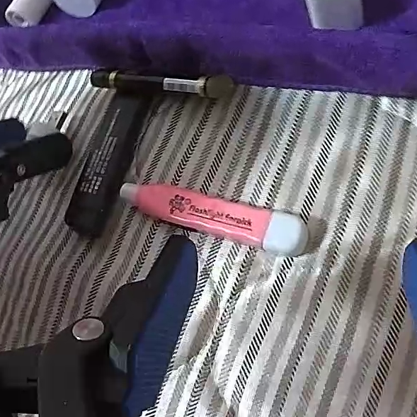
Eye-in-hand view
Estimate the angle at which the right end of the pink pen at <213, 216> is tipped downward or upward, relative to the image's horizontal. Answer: 15° downward.
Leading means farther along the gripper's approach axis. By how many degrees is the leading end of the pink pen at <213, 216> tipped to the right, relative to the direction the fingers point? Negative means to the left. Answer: -71
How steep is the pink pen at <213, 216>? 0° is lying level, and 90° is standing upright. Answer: 1°.
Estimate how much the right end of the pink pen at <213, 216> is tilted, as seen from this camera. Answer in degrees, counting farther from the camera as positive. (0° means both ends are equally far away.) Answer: -27
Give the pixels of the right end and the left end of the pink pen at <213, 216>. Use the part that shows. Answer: <307, 240> and <120, 189>
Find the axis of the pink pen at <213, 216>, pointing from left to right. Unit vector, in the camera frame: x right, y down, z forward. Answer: x=0.87, y=0.22, z=-0.45
